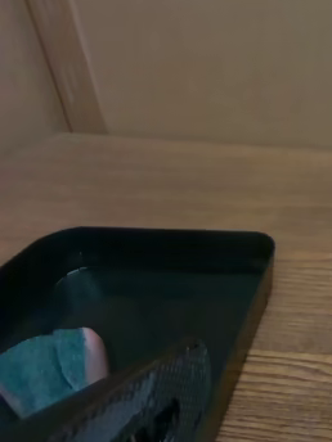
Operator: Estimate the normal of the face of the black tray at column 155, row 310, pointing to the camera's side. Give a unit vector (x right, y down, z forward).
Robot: [-0.23, -0.84, -0.49]
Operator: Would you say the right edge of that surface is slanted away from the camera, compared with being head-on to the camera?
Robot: Nope
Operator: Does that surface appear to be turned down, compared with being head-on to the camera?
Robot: Nope
